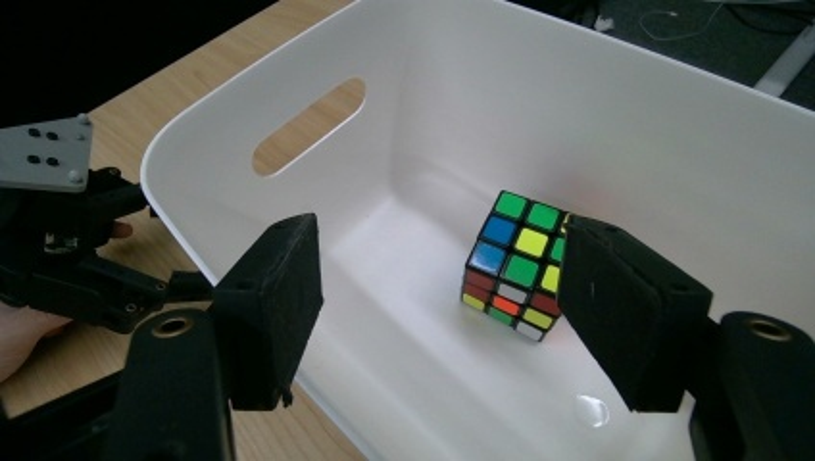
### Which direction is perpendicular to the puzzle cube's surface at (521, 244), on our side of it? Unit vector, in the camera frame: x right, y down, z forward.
x=-0.09, y=-0.53, z=-0.84

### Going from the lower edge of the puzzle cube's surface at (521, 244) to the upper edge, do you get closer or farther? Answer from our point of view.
Farther.

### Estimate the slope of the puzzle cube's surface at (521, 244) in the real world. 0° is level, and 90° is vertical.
1°.

